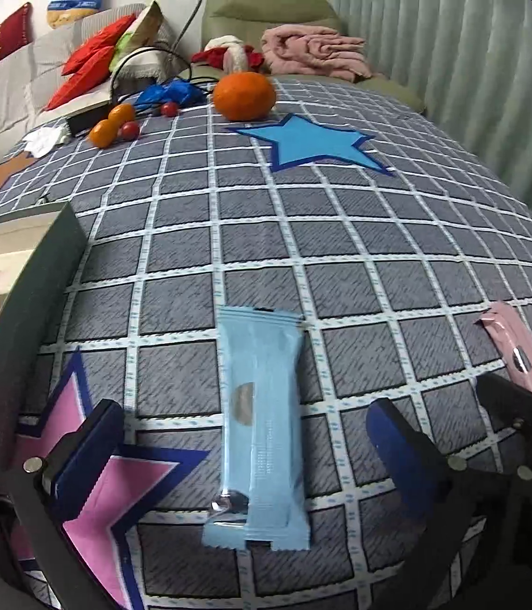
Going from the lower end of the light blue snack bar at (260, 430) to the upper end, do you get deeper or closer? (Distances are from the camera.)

Deeper

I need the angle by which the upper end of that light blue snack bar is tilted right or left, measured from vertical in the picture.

0°

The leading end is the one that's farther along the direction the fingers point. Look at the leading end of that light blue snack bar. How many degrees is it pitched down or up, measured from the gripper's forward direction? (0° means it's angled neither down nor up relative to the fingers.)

41° up

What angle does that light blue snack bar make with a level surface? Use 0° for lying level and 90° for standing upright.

1°

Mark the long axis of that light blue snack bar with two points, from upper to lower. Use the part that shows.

(260, 306) and (259, 551)

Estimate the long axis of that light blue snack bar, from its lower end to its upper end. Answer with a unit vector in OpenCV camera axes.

[-0.02, -0.81, 0.59]

